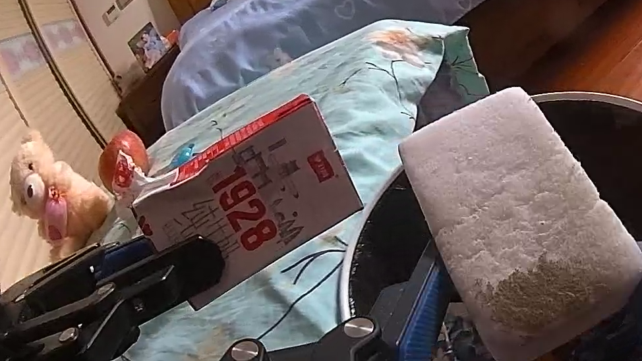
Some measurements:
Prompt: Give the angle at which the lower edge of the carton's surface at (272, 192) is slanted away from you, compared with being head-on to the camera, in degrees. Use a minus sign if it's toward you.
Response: 13

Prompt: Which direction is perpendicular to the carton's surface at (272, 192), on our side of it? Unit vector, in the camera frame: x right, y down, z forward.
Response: x=0.19, y=0.20, z=-0.96

